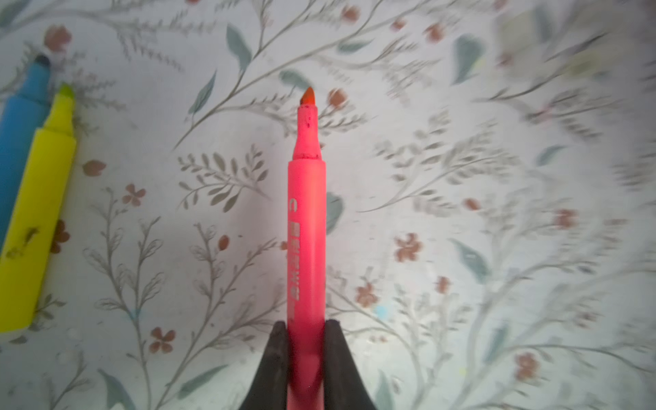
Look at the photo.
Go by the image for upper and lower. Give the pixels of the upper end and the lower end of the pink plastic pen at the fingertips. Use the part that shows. (308,87) and (303,409)
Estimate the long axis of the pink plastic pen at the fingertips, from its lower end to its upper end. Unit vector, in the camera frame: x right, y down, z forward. [0.01, -1.00, 0.02]
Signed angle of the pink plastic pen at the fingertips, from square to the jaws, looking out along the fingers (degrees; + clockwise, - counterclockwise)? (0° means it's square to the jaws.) 1
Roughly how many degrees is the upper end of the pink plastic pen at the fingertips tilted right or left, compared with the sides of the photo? Right by 1°.
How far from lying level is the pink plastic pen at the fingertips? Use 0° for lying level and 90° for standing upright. 3°.
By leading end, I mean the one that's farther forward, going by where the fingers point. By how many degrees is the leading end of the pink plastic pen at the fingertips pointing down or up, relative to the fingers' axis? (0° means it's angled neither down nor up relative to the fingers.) Up by 62°.
